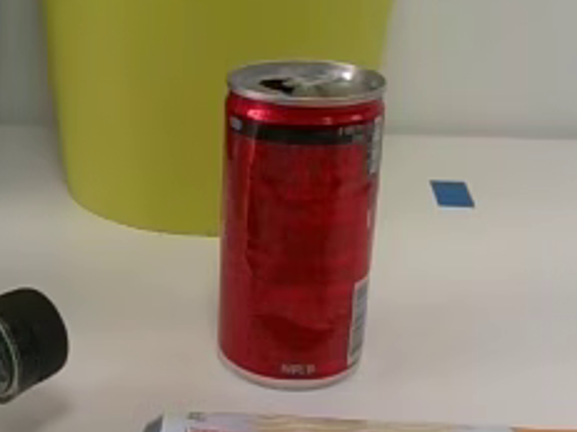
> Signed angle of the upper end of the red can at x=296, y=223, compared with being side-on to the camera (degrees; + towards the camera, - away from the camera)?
24
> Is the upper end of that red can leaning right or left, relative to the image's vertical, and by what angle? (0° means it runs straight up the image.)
Right by 4 deg.
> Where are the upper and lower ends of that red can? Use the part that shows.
x=306, y=61 and x=286, y=385
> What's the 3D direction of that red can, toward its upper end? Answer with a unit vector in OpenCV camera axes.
[0.05, -0.92, -0.38]
